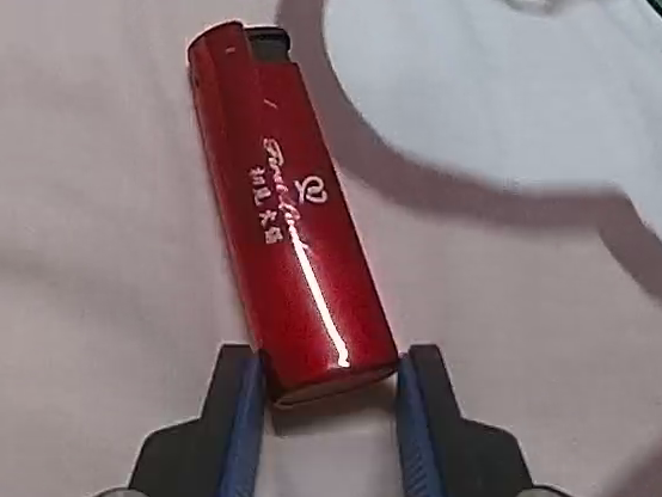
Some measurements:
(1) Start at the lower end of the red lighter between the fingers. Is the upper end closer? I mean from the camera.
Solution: no
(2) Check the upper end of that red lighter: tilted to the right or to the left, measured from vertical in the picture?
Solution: left
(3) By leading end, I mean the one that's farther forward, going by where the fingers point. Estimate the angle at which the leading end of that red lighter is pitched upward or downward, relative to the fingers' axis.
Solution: 43° up
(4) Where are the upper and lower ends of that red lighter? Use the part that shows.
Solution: (224, 23) and (338, 392)
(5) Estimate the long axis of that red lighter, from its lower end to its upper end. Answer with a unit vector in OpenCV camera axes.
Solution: [-0.29, -0.85, 0.43]
